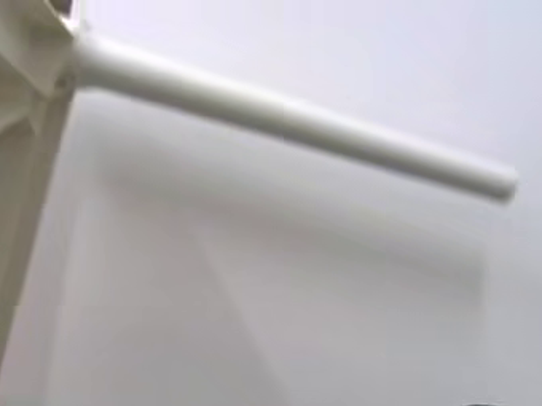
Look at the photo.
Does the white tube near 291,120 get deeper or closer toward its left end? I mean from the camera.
closer
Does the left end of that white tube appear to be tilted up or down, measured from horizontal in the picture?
up
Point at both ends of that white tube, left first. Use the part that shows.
73,55 and 515,188
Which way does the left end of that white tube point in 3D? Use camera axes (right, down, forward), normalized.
x=-0.95, y=-0.28, z=-0.16
